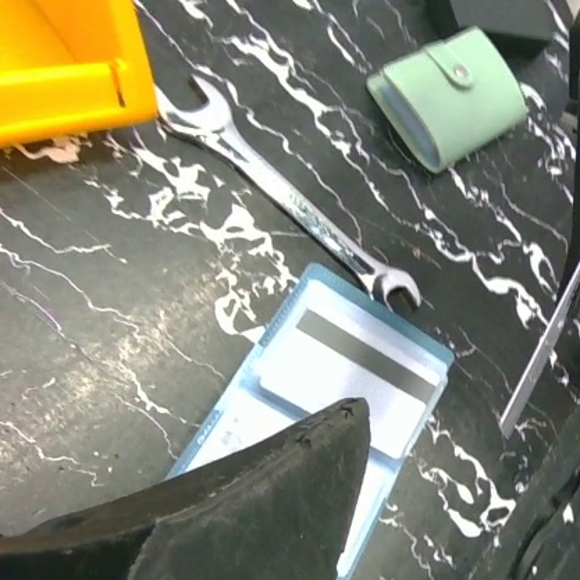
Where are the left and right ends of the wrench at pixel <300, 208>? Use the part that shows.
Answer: <163, 81> and <413, 311>
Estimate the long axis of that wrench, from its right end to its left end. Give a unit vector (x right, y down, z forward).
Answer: x=-0.74, y=-0.68, z=0.01
